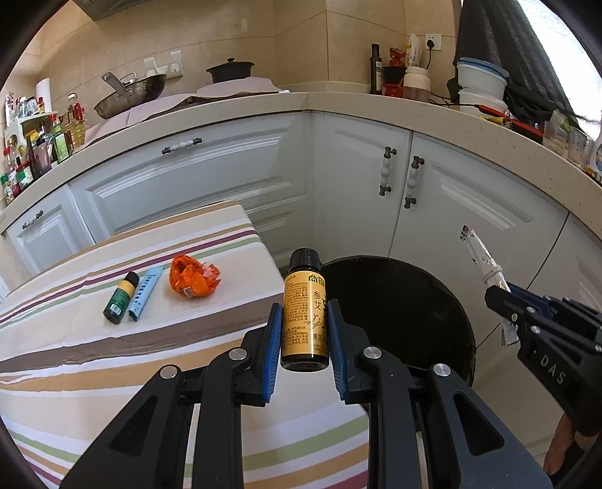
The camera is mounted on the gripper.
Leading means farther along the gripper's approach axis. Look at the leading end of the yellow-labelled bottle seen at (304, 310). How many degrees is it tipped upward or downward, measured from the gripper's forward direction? up by 29 degrees
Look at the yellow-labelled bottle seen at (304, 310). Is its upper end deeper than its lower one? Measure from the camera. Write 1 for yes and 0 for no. 1
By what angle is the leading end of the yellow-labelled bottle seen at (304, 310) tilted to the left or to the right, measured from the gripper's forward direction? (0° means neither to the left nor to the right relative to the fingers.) 0 degrees
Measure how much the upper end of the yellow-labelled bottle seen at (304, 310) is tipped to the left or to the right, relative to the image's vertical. left by 1 degree
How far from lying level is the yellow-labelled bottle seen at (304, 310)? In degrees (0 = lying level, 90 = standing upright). 5 degrees
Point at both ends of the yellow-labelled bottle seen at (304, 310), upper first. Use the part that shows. (303, 248) and (304, 371)
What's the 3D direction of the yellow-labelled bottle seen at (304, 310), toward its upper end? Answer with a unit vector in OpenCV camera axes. (0.00, -0.67, 0.74)
